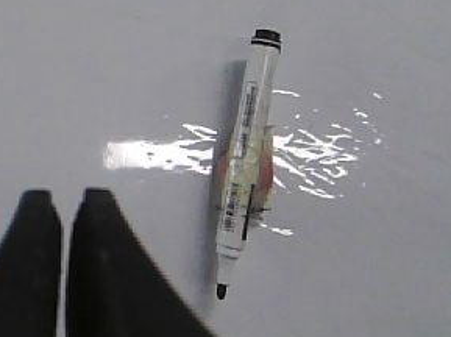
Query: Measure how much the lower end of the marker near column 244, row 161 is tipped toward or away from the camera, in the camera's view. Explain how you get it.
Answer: Ends: lower column 221, row 299; upper column 266, row 29
Axis, upper to lower (right, down, forward): [-0.19, 0.98, 0.01]
Result: 0°
